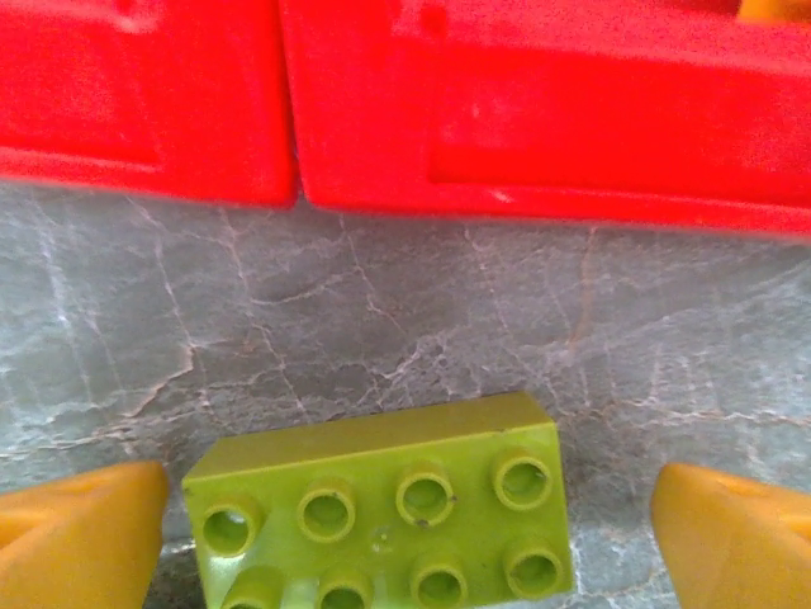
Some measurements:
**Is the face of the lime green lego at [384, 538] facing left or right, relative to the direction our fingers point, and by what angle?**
2° right

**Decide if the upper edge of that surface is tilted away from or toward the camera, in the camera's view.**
toward

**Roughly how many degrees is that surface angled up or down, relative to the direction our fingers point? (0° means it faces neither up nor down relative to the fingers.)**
21° up

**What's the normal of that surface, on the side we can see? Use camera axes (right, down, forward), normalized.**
[0.03, 0.09, -1.00]

